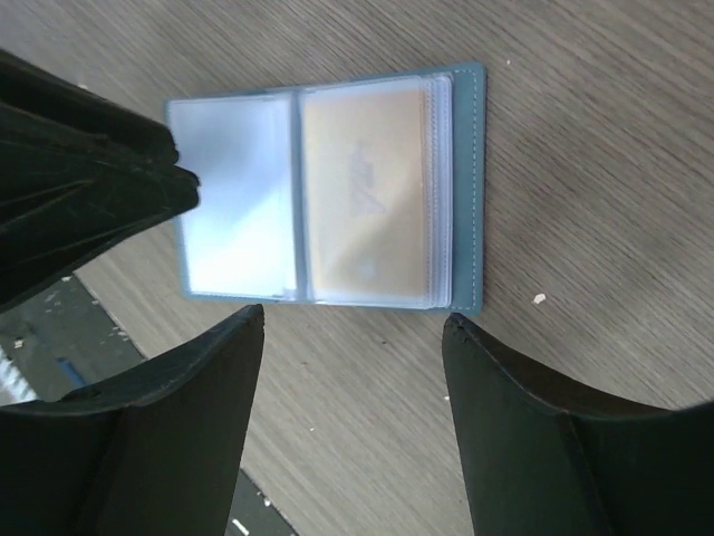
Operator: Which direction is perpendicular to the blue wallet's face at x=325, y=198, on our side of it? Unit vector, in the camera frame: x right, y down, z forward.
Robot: [-0.36, 0.14, -0.92]
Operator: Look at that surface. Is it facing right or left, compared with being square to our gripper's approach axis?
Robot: left
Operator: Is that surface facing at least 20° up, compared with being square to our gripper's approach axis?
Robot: yes
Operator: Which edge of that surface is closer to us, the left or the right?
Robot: the right edge
